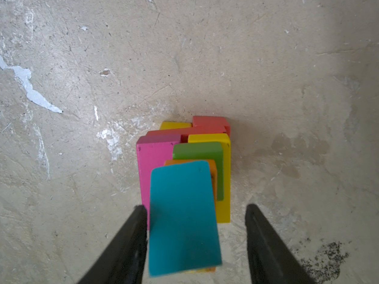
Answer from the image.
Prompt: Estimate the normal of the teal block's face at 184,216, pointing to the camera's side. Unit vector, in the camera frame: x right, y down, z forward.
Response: [-0.05, -0.42, -0.91]

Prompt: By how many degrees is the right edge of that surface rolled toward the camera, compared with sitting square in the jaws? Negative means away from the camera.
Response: 2

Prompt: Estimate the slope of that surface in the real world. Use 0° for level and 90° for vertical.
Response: 46°

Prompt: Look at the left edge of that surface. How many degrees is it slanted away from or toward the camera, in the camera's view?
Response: 4° away from the camera

